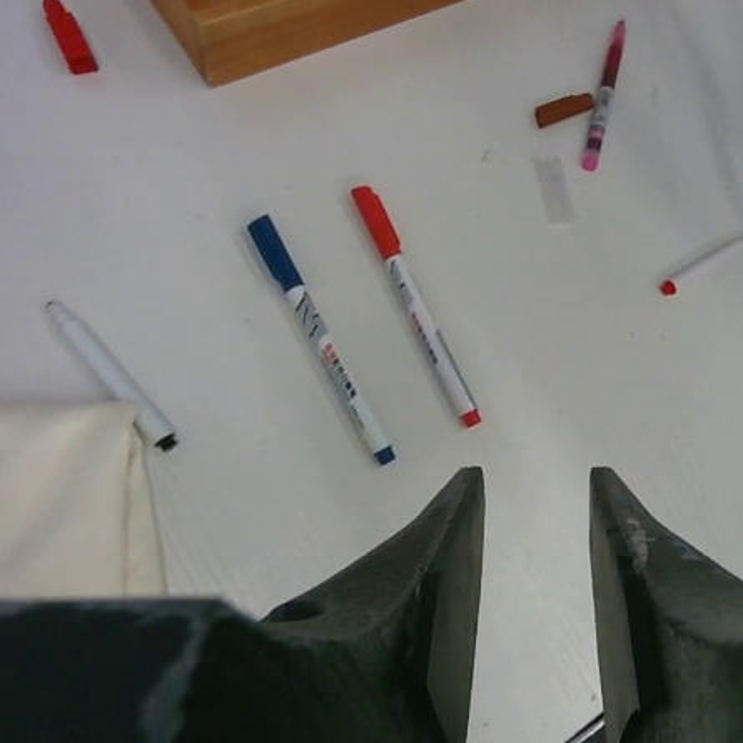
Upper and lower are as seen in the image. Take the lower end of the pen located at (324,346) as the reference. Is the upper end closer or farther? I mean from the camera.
farther
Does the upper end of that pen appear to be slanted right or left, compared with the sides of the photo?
left
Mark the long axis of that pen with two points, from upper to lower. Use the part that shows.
(256,219) and (387,463)
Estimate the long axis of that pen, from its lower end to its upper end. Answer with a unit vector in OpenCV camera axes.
x=-0.46, y=-0.88, z=0.14
